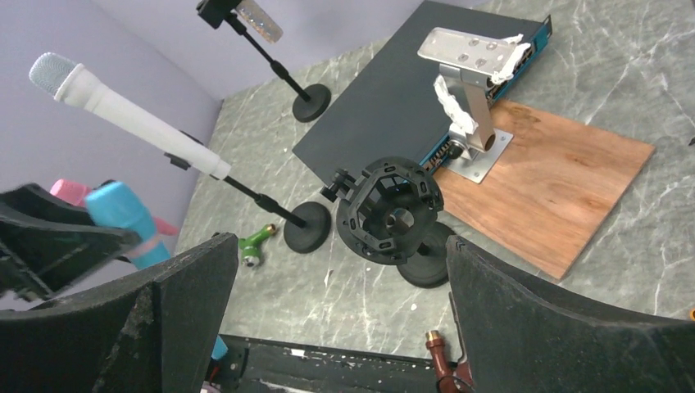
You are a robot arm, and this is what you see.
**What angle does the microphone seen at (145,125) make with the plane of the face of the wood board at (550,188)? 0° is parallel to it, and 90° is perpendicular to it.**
76°.

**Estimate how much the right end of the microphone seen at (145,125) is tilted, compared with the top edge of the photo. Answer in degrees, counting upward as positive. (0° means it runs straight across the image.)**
-30

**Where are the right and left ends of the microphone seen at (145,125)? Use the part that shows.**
(228,173) and (34,62)

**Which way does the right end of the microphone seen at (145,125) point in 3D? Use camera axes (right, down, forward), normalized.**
(0.67, 0.45, 0.59)

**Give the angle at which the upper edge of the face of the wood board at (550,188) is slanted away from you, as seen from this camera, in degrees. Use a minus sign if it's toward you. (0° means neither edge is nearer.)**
25

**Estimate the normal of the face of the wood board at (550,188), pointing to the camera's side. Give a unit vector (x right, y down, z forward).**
(-0.51, -0.41, -0.76)

